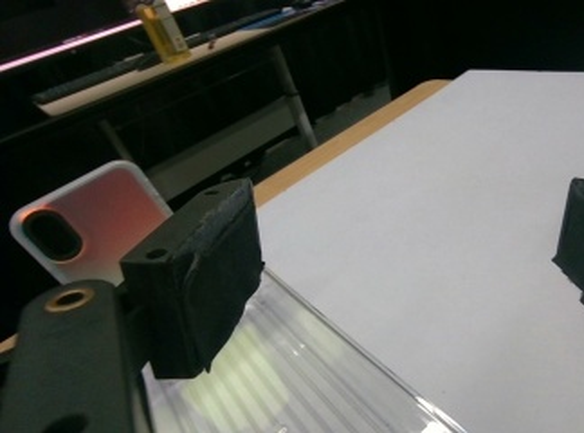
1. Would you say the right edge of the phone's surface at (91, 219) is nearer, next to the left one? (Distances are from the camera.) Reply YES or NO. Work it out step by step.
Normal (right, down, forward): (0.54, 0.02, -0.84)
Result: NO
